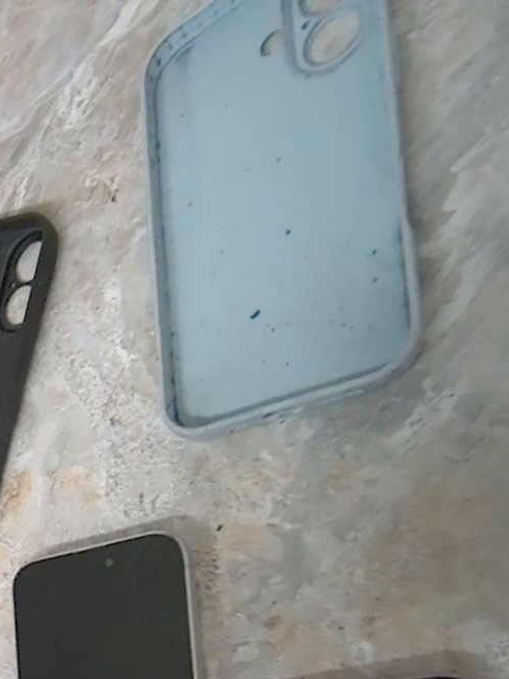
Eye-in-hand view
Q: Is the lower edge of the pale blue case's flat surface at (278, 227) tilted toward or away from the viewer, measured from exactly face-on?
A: Toward
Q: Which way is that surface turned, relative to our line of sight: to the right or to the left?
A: Left
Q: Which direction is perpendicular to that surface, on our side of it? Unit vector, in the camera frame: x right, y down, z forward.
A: x=-0.29, y=-0.34, z=-0.90
